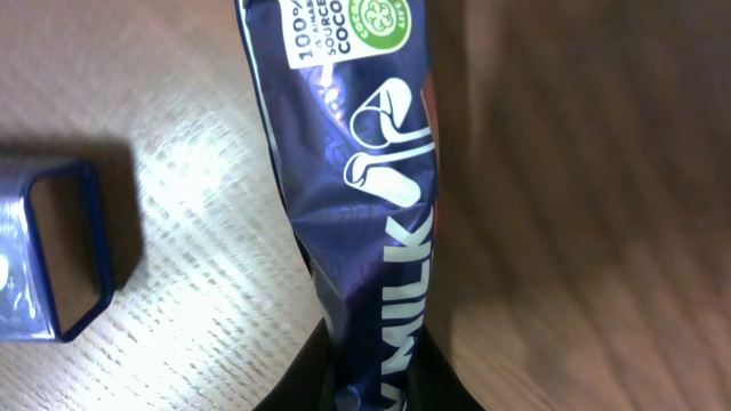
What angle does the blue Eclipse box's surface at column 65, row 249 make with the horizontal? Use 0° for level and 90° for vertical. 88°.
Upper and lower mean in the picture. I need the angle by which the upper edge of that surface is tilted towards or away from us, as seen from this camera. Towards us by 6°.
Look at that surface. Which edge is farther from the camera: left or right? The right edge.
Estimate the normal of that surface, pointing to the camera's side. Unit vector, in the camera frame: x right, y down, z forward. [1.00, 0.03, 0.07]
